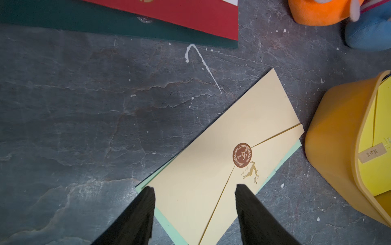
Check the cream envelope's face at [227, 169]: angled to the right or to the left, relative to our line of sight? Right
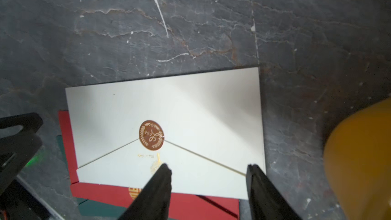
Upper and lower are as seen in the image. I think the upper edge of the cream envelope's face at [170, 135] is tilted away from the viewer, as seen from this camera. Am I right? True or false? False
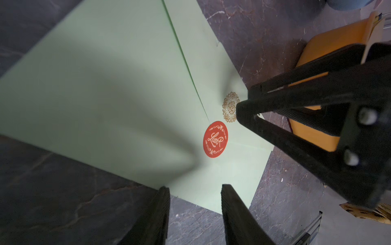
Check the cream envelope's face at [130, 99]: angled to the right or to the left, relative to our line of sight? Right
